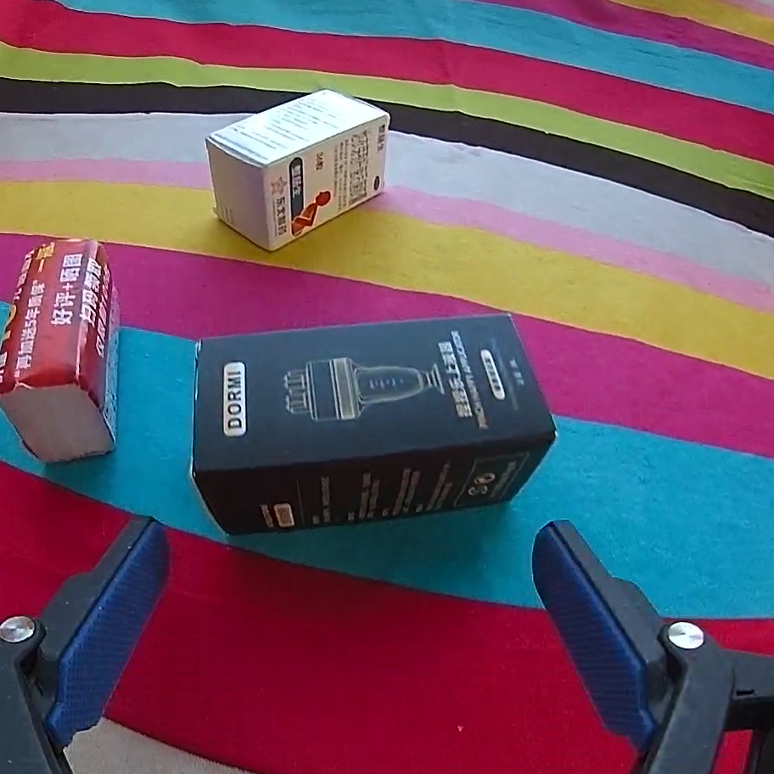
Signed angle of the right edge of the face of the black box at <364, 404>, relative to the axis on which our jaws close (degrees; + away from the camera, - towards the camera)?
1

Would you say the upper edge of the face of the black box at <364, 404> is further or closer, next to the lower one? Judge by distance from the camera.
Further

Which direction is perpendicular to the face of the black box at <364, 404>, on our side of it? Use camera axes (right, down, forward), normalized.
x=0.09, y=-0.56, z=-0.82

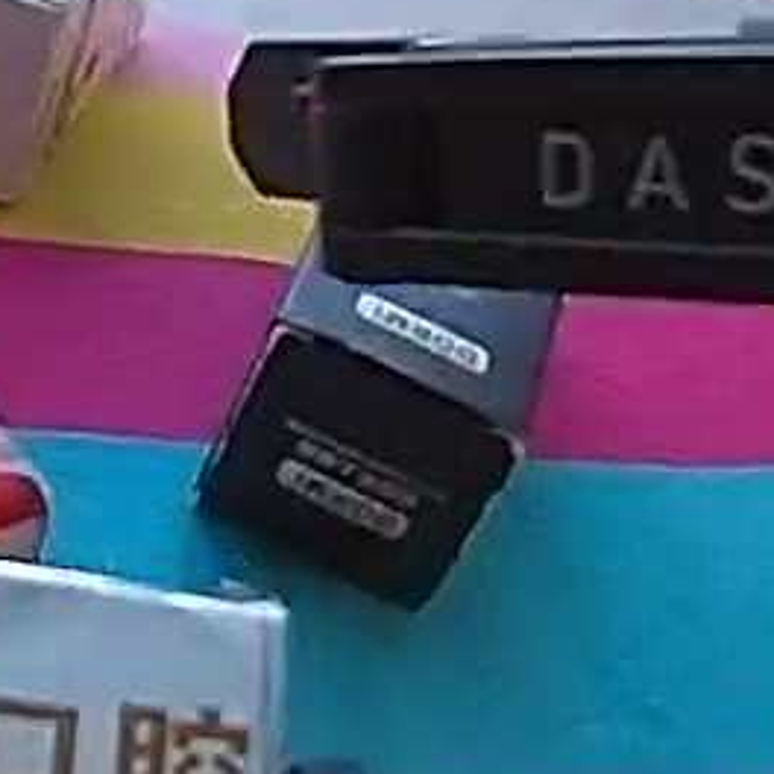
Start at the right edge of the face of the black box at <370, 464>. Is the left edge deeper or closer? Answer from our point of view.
Deeper

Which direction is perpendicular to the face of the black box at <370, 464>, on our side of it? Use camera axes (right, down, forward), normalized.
x=-0.25, y=0.53, z=-0.81

